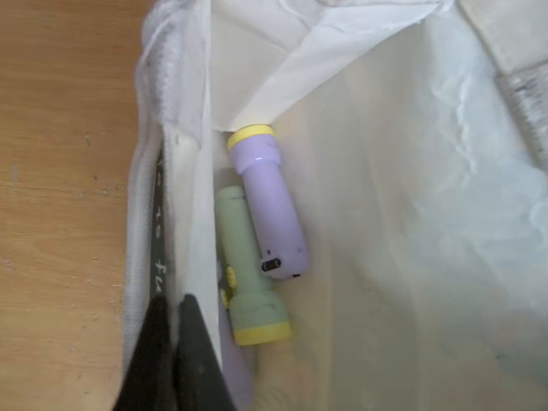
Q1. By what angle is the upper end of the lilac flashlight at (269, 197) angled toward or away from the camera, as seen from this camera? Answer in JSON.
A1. {"direction": "away", "degrees": 6}

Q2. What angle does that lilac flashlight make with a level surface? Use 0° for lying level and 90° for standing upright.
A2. 2 deg

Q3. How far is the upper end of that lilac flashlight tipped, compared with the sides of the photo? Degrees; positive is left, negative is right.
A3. 16

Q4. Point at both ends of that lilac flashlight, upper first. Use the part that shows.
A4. (248, 125) and (292, 277)

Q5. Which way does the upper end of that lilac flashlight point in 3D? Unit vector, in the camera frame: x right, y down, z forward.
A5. (-0.26, -0.96, 0.08)

